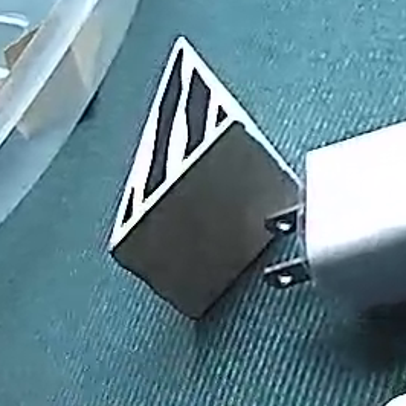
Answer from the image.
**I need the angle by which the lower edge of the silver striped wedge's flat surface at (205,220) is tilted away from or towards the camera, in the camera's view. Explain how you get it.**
Normal (right, down, forward): x=0.34, y=0.49, z=-0.80
Result: 32 deg away

